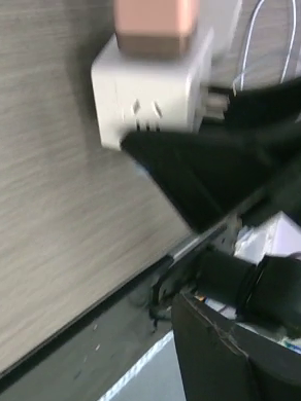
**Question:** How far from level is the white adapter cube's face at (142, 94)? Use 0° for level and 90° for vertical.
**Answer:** 76 deg.

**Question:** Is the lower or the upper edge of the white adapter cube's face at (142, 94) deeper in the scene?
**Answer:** Lower.

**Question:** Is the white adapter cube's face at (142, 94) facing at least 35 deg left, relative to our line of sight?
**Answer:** No.

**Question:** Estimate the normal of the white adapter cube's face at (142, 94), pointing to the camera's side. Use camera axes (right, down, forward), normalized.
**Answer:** (-0.32, 0.69, -0.65)

